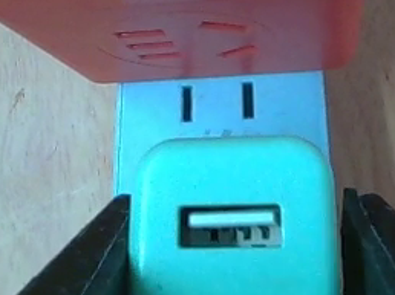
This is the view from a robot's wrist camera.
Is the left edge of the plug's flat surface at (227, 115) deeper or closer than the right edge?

deeper

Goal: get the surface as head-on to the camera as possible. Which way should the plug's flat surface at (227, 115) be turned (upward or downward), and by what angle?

turn it 6 deg down

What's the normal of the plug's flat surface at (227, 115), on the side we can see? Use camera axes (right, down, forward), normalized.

[-0.21, -0.06, -0.98]

